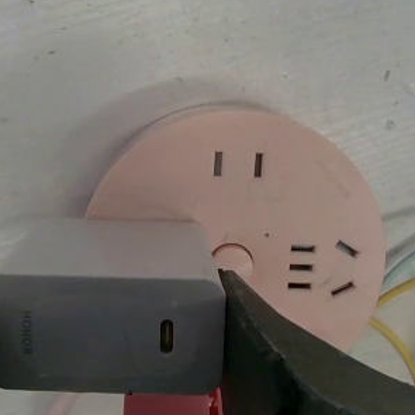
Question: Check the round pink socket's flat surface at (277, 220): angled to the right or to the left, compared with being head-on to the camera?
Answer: to the right

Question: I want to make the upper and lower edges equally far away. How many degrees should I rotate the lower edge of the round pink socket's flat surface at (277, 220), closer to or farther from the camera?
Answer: turn it 11 deg closer to the camera

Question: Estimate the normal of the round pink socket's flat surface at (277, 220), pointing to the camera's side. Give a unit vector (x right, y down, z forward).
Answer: (0.10, 0.17, -0.98)

